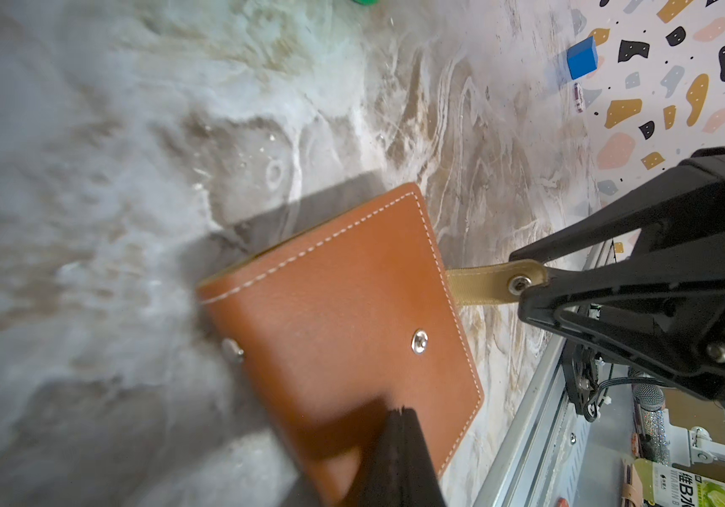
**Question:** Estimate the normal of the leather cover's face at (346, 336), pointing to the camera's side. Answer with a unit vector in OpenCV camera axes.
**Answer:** (0.60, -0.08, -0.79)

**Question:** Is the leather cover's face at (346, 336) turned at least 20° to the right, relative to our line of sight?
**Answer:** yep

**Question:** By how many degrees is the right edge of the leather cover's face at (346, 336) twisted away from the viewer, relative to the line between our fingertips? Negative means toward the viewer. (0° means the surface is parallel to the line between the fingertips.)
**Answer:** 45

